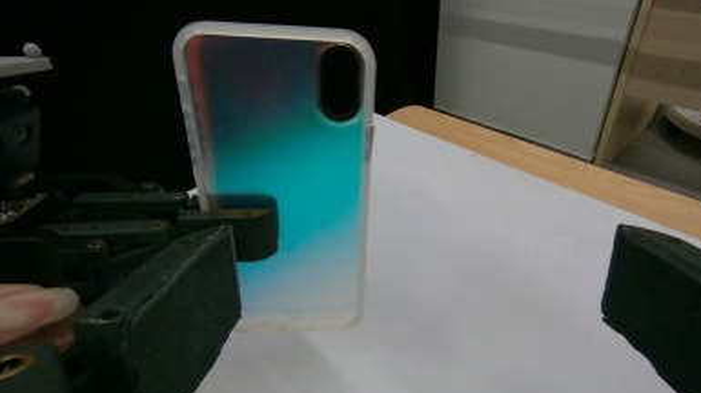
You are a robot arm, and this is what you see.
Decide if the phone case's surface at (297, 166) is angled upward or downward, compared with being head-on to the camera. Down
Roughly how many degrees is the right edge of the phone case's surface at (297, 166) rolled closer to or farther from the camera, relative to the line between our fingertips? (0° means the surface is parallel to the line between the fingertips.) Farther by 4 deg
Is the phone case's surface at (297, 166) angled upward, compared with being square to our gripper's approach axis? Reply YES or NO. NO
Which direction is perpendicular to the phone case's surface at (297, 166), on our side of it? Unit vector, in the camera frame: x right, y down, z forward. x=0.00, y=0.45, z=-0.89
